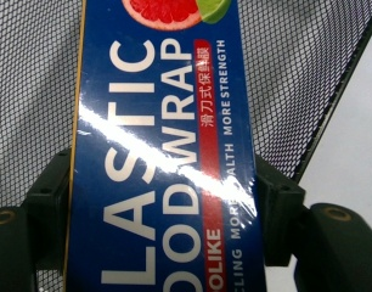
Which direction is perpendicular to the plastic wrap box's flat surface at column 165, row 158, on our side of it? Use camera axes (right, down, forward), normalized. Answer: x=0.15, y=-0.27, z=-0.95
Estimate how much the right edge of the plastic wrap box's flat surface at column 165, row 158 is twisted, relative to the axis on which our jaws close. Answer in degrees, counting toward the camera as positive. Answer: 3
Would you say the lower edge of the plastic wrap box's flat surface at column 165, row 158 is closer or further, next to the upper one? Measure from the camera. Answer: Closer.
